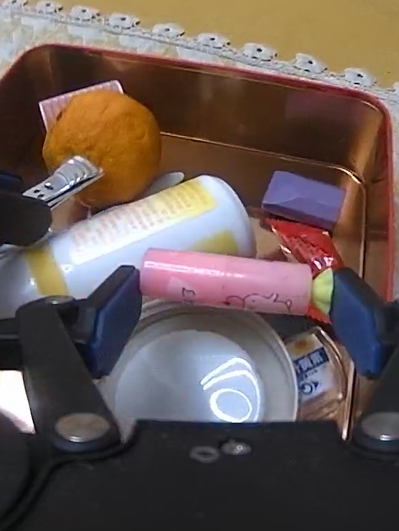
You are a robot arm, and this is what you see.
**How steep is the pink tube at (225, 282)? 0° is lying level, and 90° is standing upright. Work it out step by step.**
Ends: right (311, 293); left (140, 269)
Axis, left to right (right, down, forward): (0.98, 0.14, -0.13)
Up: (0.00, -0.51, -0.86)
Result: 2 deg.

